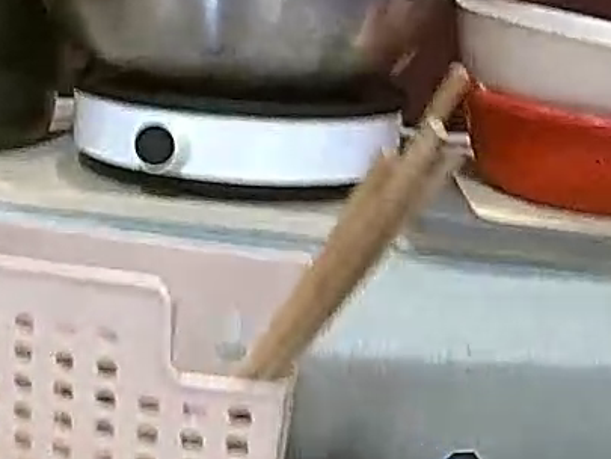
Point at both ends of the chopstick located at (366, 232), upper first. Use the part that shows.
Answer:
(478, 78) and (250, 383)
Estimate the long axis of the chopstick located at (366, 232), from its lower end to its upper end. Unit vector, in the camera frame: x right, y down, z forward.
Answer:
[0.50, -0.70, -0.51]
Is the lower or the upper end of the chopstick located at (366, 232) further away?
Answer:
Lower.
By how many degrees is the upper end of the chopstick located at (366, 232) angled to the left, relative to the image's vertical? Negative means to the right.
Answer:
-37
